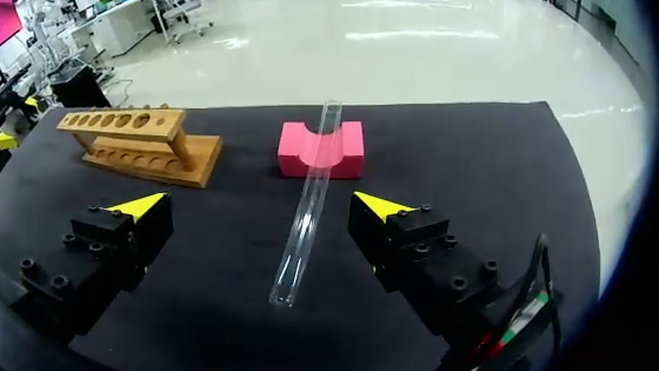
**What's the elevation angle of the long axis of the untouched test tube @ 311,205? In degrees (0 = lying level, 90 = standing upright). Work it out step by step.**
Ends: upper 336,101; lower 277,305
Axis, lower to upper (right, down, forward): x=0.21, y=-0.93, z=0.29
Up: x=-0.01, y=-0.53, z=-0.85
Result: 14°.

